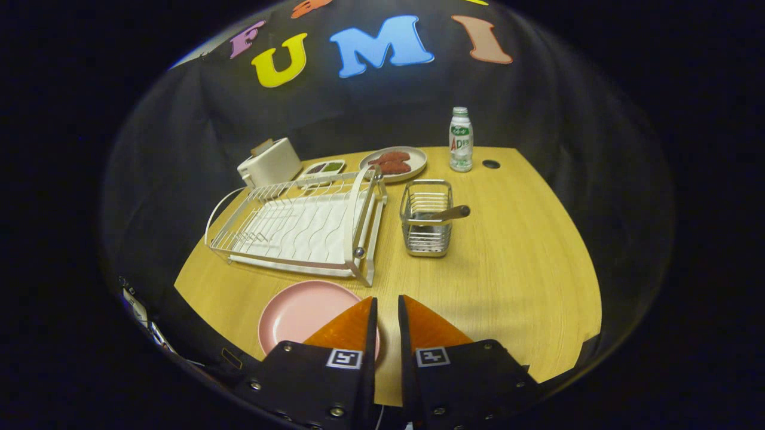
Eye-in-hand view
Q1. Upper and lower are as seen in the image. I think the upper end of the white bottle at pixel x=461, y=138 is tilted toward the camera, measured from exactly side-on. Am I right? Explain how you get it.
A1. Ends: upper x=459, y=107; lower x=460, y=171
Axis, lower to upper (right, down, forward): [-0.19, -0.74, -0.64]
Result: Yes.

